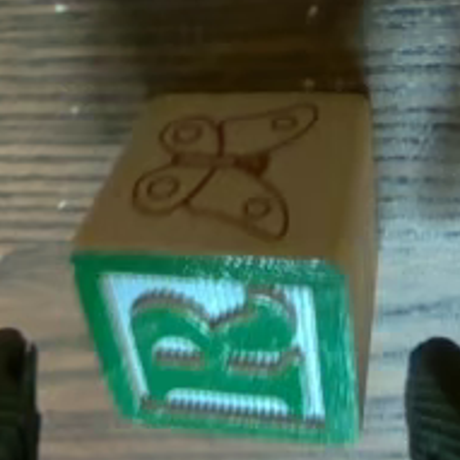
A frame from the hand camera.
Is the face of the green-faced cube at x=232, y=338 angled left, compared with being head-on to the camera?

Yep.

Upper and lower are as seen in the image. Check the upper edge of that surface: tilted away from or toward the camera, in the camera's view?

Toward.

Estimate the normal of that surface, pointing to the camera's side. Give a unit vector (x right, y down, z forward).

[-0.22, 0.61, -0.76]

